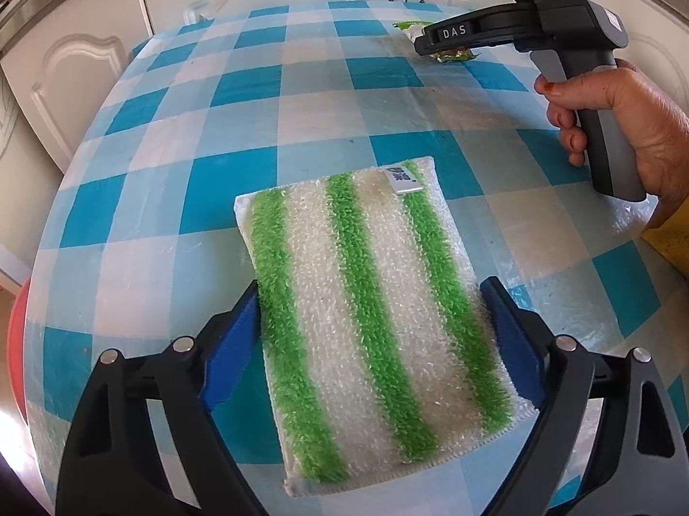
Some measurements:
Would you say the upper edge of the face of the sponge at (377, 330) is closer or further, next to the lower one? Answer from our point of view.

further

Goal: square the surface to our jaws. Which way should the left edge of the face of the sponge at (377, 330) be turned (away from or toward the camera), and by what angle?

turn it away from the camera by 4 deg

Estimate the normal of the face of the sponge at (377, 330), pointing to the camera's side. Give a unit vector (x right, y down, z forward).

[0.00, -0.38, -0.93]

